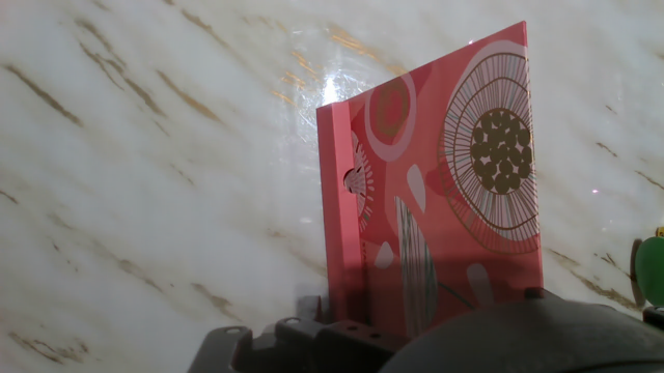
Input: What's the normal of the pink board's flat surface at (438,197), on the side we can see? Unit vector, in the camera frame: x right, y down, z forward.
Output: [-0.92, 0.08, -0.39]
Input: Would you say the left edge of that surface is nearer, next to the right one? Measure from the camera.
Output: Nope
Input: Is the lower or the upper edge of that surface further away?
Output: The lower edge
